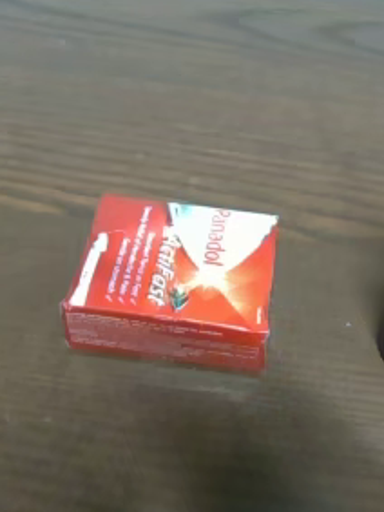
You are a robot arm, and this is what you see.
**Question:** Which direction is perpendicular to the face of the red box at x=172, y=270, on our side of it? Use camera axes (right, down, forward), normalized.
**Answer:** x=0.03, y=-0.64, z=-0.77

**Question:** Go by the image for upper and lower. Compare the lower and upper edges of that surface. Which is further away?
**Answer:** upper

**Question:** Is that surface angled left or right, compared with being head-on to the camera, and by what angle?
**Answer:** 1° right

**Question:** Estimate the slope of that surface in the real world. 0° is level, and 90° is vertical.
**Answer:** 4°

